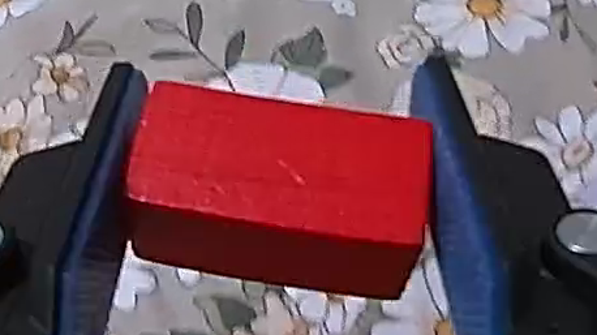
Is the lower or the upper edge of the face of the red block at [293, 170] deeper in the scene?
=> The upper edge.
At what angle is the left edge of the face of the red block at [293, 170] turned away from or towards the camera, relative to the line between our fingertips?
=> Towards the camera by 2°.
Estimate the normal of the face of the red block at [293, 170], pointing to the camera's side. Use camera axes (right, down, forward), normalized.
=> [0.07, -0.39, -0.92]
